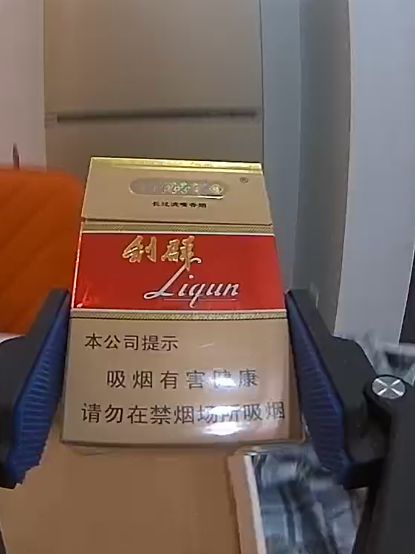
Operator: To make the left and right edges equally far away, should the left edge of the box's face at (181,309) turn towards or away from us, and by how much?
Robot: Turn it away from us by 2°.
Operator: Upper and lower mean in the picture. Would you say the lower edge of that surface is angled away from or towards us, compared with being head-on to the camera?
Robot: Towards.
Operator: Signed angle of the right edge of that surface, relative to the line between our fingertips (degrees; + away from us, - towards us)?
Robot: 2
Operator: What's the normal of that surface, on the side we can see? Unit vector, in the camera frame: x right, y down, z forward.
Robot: (0.09, -0.41, -0.91)
